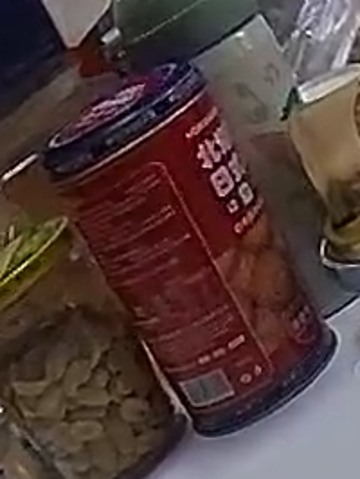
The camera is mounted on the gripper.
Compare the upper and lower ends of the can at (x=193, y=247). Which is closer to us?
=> Upper.
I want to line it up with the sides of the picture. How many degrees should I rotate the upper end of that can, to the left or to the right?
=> Turn it right by 23 degrees.
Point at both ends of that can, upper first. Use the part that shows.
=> (x=126, y=83) and (x=266, y=412)
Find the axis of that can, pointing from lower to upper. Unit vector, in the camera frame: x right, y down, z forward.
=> (-0.43, -0.87, -0.26)
